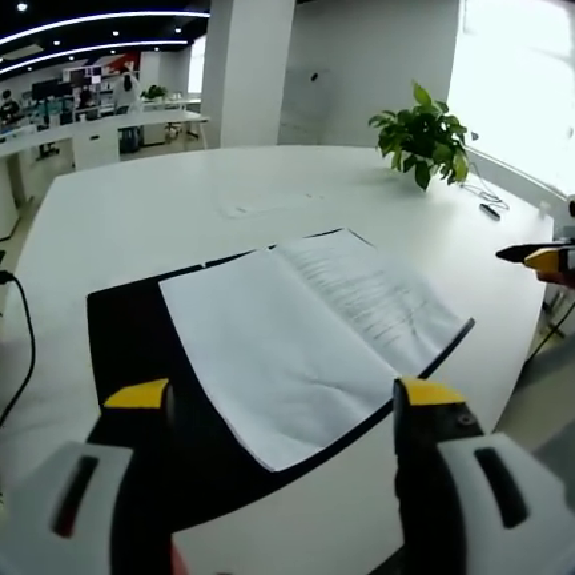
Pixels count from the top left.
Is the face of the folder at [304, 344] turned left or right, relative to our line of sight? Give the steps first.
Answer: Normal (right, down, forward): [0.08, -0.76, -0.65]
Result: Right.
